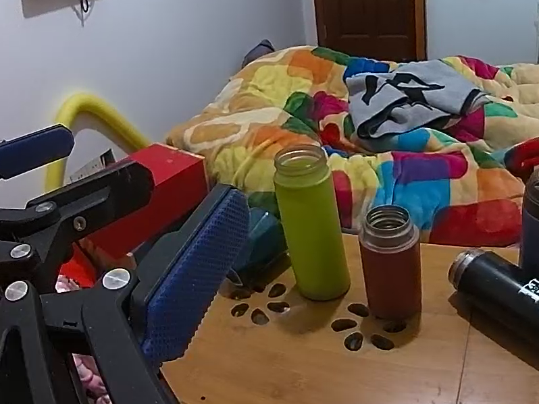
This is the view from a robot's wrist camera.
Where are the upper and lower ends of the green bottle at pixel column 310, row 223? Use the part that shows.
column 296, row 145 and column 328, row 299
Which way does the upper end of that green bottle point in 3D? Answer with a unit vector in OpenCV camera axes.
x=-0.19, y=-0.85, z=-0.49
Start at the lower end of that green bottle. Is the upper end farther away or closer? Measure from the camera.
Closer
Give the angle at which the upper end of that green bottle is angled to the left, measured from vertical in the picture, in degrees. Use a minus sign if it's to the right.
12
